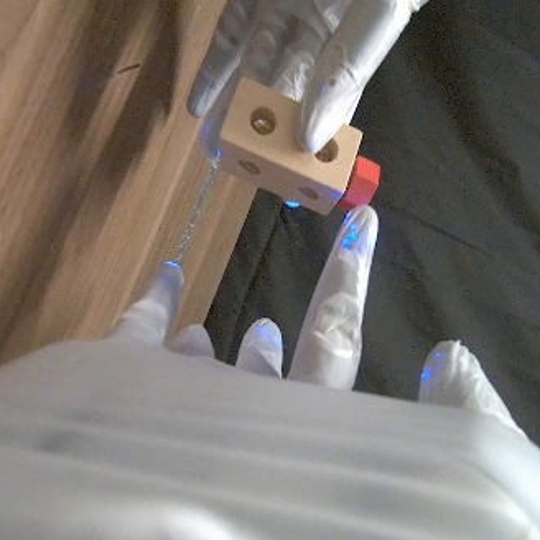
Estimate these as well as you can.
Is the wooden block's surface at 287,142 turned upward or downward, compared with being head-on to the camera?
up
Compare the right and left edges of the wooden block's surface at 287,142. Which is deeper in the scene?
right
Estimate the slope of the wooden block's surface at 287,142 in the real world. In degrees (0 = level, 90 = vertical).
83°
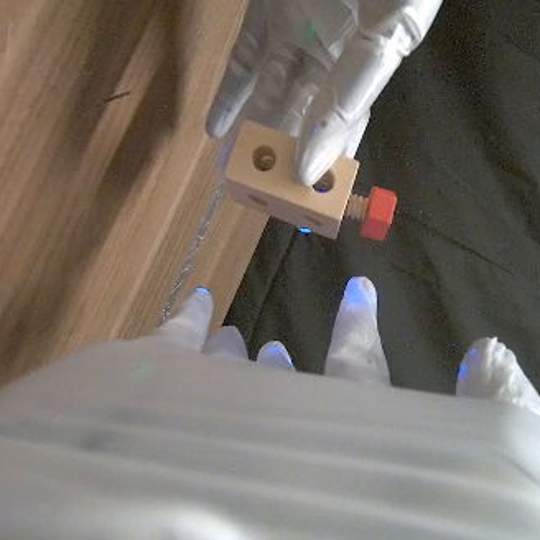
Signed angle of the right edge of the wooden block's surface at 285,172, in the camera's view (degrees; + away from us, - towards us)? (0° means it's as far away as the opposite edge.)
-4
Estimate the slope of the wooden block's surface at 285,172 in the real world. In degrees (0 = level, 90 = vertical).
89°
